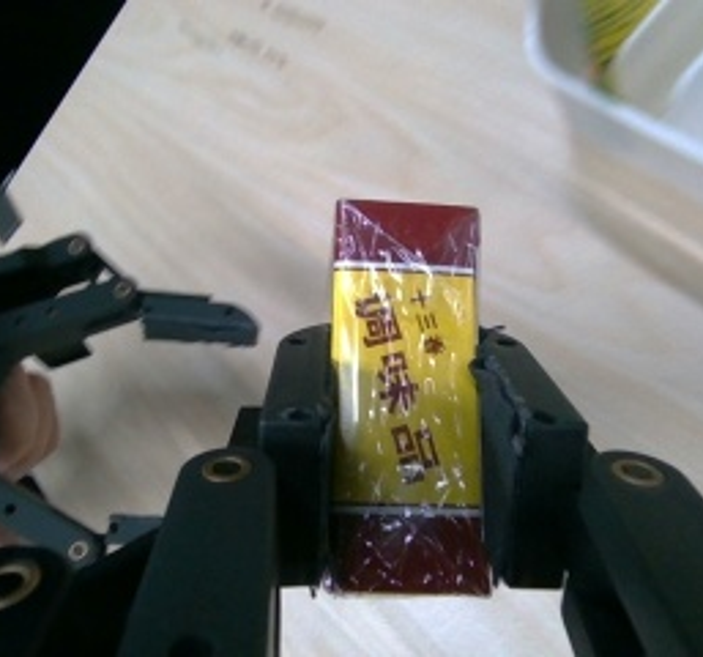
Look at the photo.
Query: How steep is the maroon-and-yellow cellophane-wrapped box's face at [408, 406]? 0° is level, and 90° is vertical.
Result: 27 deg
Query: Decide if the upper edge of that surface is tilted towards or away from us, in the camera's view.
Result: away
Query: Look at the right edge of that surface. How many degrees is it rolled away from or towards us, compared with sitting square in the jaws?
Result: 1 deg towards
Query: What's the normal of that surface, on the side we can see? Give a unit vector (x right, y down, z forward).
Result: [0.02, -0.27, -0.96]
